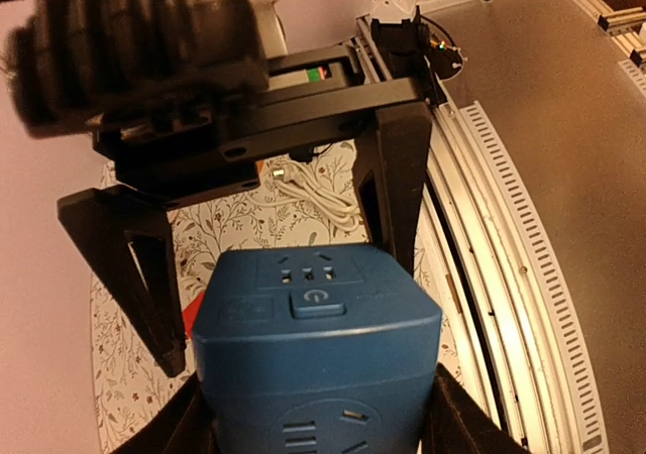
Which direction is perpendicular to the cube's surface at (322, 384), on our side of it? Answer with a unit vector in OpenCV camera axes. x=0.15, y=0.24, z=-0.96
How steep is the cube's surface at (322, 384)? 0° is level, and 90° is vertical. 44°
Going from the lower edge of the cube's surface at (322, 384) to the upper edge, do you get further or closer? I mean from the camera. closer
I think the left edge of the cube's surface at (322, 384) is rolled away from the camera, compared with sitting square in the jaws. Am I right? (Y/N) N
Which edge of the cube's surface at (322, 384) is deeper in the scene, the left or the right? right
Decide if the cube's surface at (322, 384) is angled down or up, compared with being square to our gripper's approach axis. up
